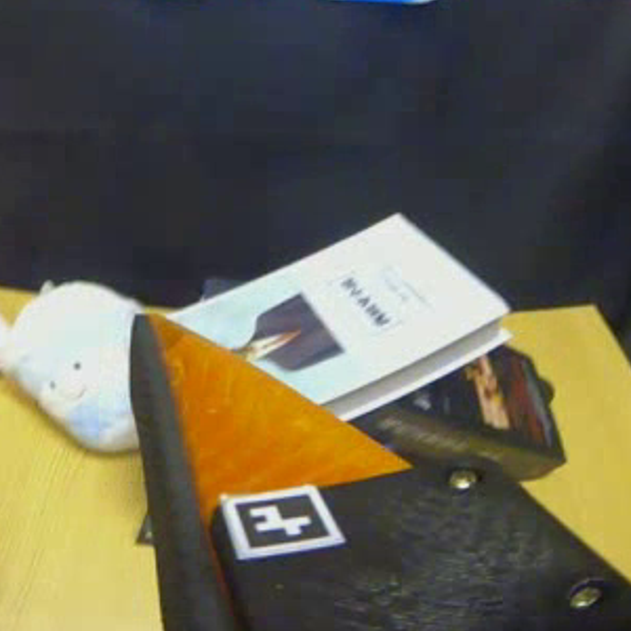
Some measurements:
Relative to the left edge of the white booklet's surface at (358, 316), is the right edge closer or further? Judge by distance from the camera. closer
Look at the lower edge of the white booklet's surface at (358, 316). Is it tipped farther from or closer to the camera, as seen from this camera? closer
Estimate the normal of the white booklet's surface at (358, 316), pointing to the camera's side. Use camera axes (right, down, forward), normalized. (-0.23, -0.68, -0.70)
